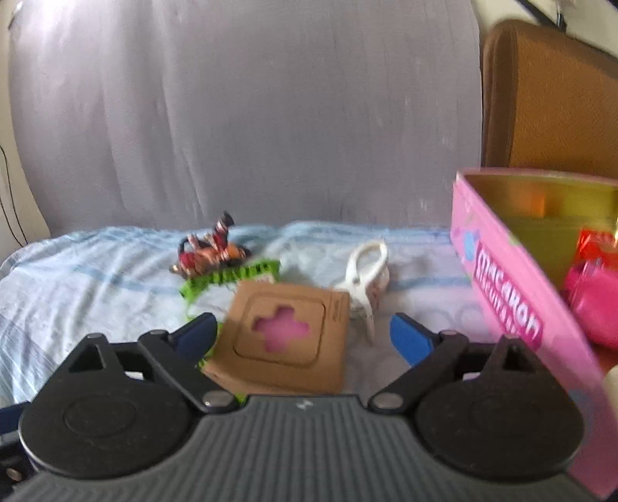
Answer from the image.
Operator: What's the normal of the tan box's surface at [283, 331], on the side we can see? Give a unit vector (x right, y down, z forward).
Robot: (0.02, -0.80, -0.60)
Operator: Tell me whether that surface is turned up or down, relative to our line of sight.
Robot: up
